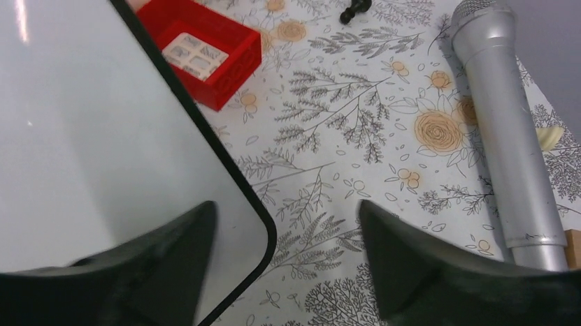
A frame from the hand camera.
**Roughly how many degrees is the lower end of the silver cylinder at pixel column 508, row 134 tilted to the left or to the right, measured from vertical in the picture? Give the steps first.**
Ends: lower column 543, row 270; upper column 474, row 4
Result: right by 15 deg

